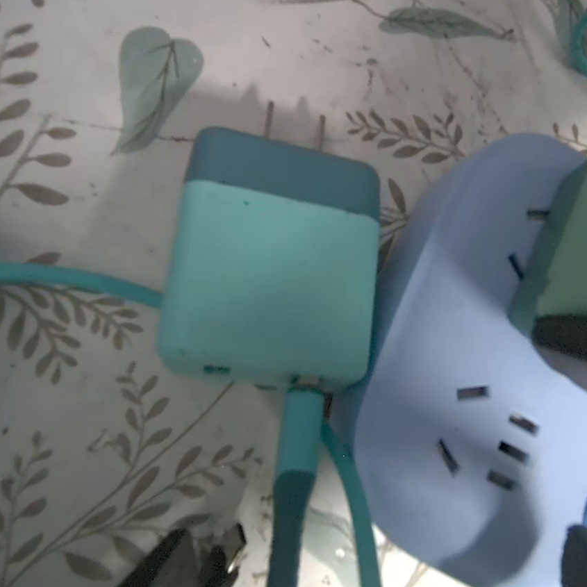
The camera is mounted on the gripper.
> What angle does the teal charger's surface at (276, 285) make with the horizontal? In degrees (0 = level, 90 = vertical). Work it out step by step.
Normal (right, down, forward): (0.11, -0.12, -0.99)
Up: (0.11, -0.04, -0.99)
Result: 5 degrees
